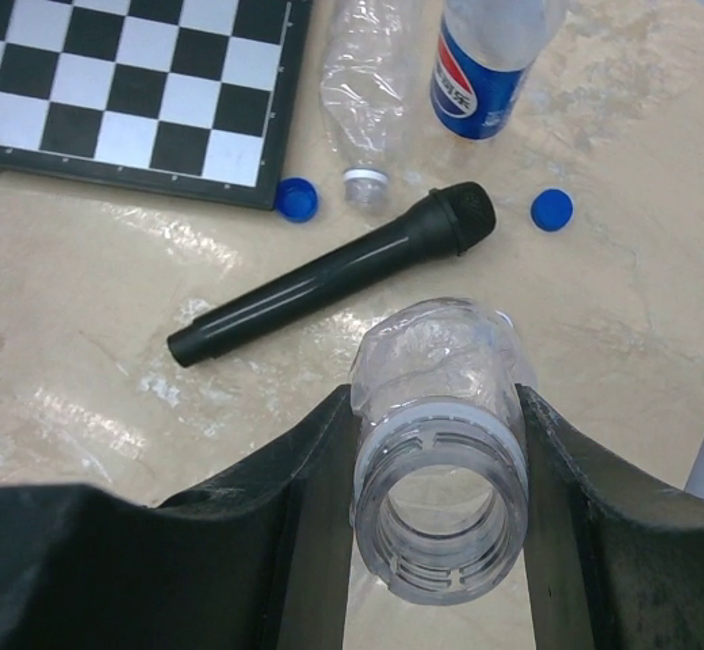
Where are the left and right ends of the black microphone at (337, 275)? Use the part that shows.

(172, 356) and (491, 201)

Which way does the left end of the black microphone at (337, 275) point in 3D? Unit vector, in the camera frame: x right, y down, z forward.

(-0.89, 0.44, 0.08)

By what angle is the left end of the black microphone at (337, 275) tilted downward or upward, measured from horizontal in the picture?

Downward by 26 degrees.

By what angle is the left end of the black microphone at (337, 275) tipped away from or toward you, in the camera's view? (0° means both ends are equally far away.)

Away from me by 4 degrees.

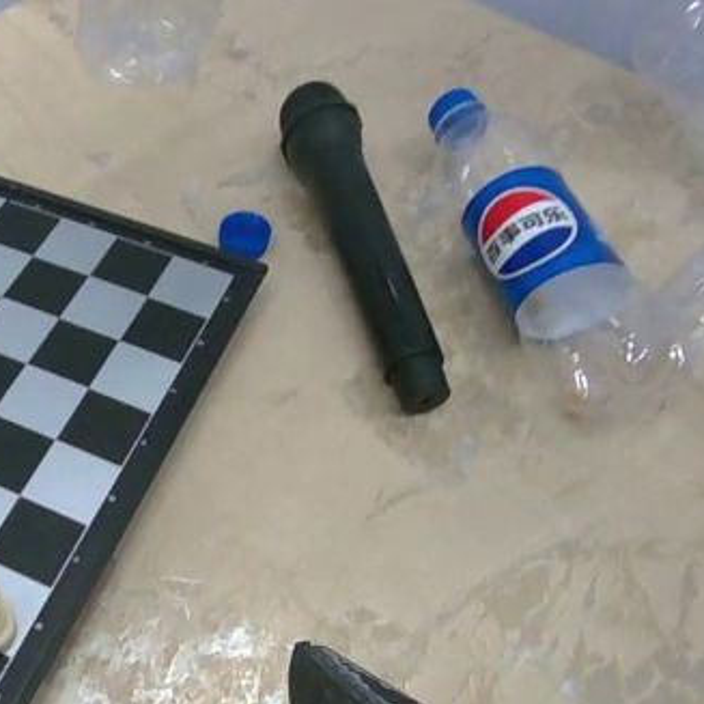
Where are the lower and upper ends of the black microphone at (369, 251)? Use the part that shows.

(433, 409) and (301, 86)

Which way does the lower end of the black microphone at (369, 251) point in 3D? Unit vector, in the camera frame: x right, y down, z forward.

(0.30, 0.78, -0.55)

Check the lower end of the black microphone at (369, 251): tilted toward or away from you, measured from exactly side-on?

Toward me.

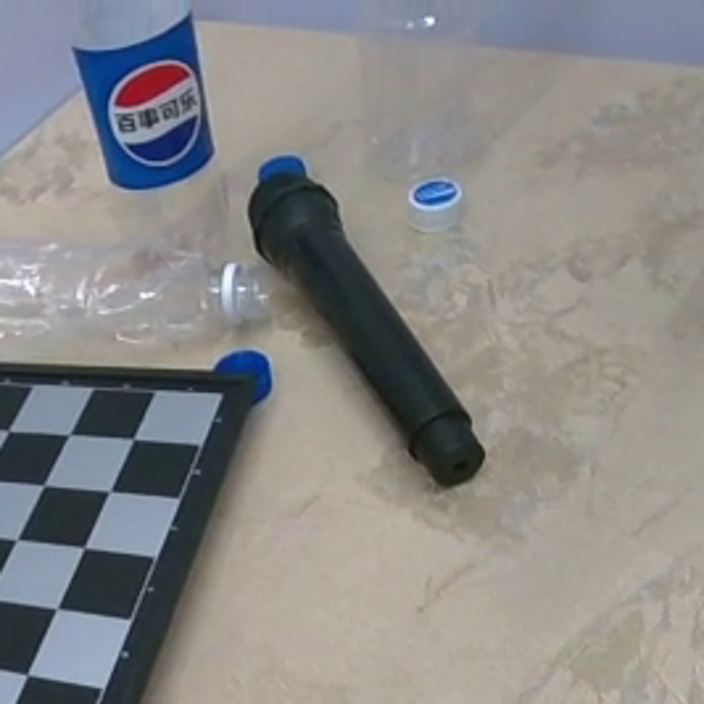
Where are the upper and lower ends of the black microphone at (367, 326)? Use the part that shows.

(258, 171) and (472, 477)

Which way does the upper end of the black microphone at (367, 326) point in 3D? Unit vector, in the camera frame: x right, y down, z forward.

(-0.41, -0.60, 0.69)

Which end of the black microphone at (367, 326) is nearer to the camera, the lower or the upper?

The lower end.

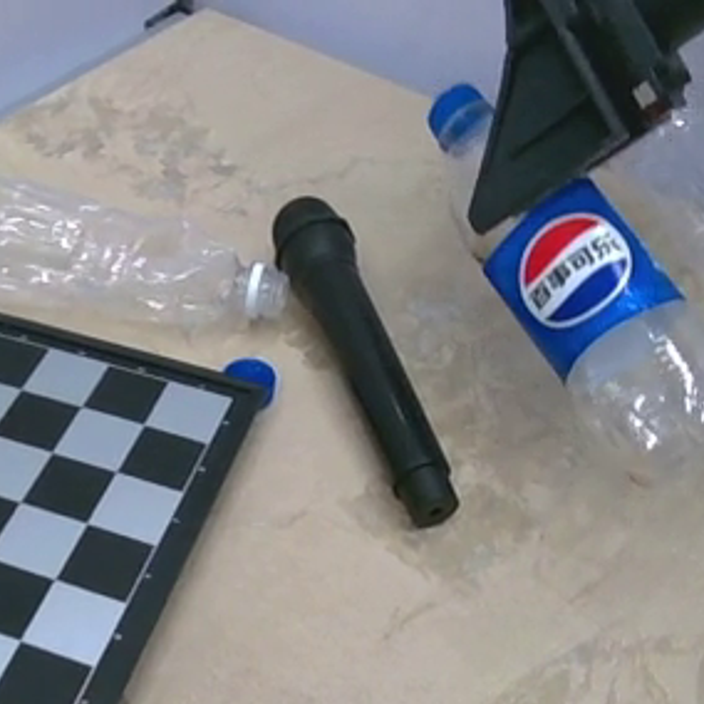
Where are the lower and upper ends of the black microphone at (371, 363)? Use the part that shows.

(442, 521) and (295, 198)

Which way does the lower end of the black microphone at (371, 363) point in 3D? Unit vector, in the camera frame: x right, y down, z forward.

(0.32, 0.69, -0.65)

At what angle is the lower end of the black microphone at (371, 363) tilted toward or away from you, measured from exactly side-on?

Toward me by 41 degrees.

